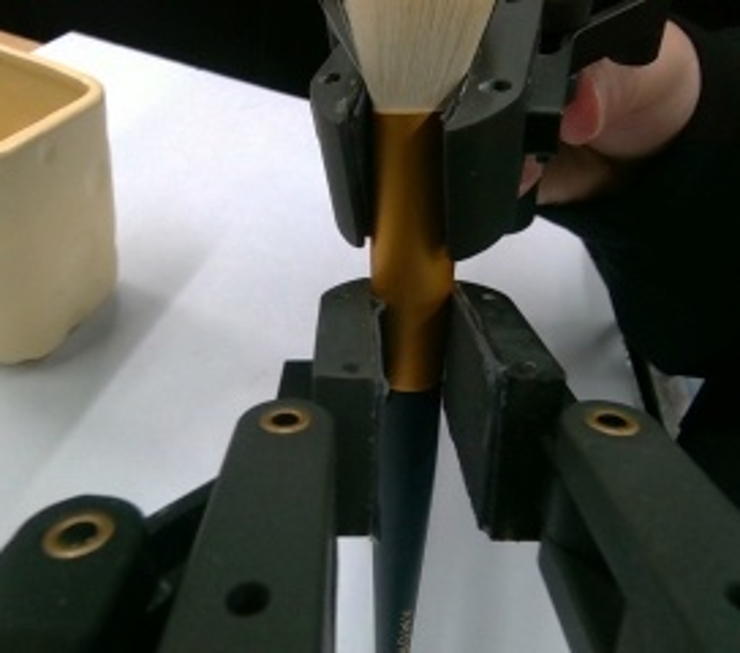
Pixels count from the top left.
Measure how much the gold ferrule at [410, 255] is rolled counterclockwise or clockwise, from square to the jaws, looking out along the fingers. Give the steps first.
Ends: upper [402, 113]; lower [417, 390]
Axis, lower to upper (right, down, forward): [-0.07, -0.97, -0.25]
Fingers: [-0.03, -0.32, 0.95]
Result: 5° counterclockwise.
